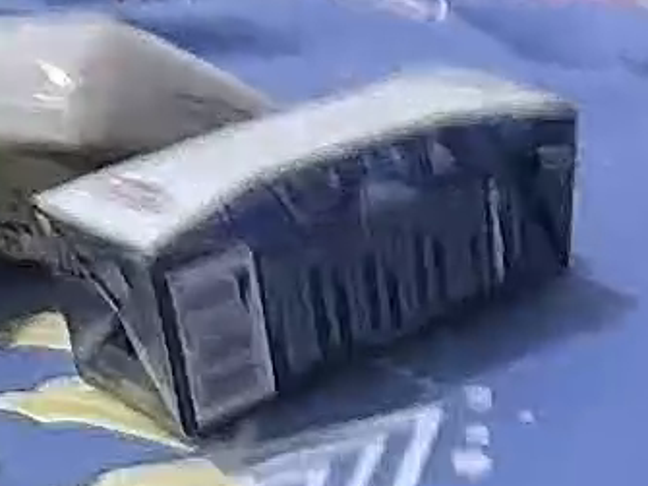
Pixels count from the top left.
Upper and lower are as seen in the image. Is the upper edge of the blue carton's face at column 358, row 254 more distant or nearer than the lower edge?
nearer
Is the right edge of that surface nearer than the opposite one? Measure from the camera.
no
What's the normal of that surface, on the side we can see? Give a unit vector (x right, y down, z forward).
x=0.64, y=0.15, z=-0.75
